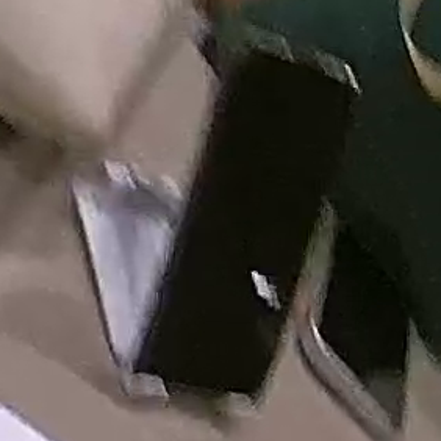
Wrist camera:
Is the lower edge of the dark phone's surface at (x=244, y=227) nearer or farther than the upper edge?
Farther

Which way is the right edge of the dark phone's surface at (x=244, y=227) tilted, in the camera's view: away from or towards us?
Away

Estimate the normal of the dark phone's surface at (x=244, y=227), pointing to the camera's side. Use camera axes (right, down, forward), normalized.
x=0.44, y=0.29, z=-0.85

